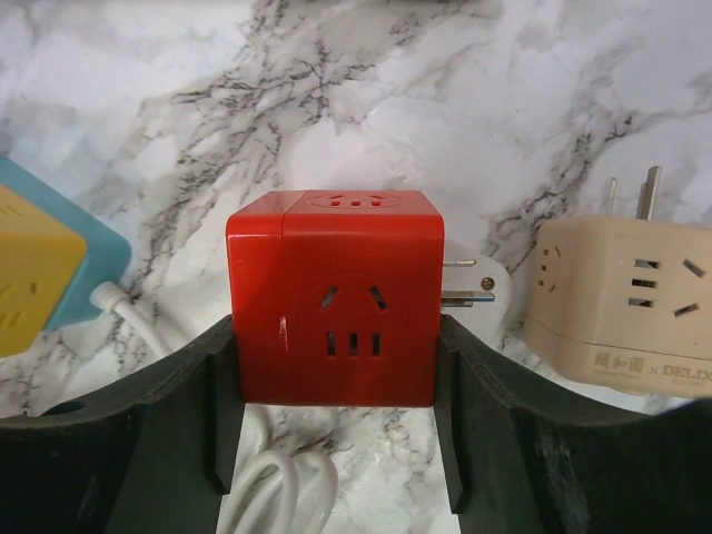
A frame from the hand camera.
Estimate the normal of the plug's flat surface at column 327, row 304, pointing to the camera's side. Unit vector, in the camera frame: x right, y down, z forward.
(-0.05, 0.30, -0.95)
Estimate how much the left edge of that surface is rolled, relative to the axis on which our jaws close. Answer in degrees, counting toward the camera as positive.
-2
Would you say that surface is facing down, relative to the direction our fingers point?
nope
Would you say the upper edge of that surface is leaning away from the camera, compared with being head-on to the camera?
nope
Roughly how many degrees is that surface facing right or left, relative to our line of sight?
7 degrees left
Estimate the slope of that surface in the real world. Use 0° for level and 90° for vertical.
14 degrees
